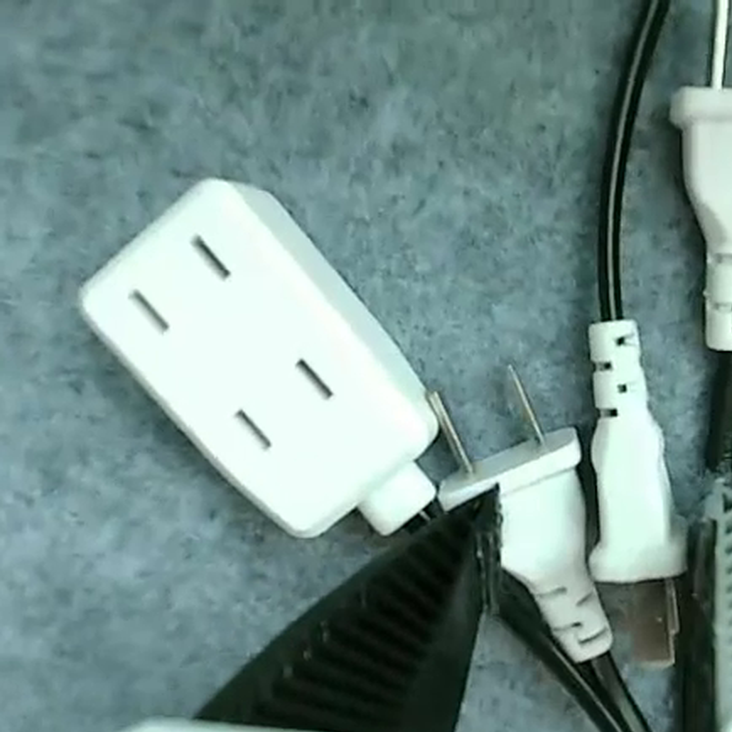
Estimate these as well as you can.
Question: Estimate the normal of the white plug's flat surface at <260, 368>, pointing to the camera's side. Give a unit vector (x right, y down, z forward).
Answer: (-0.24, 0.15, -0.96)

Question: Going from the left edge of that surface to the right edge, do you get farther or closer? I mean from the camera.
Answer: closer

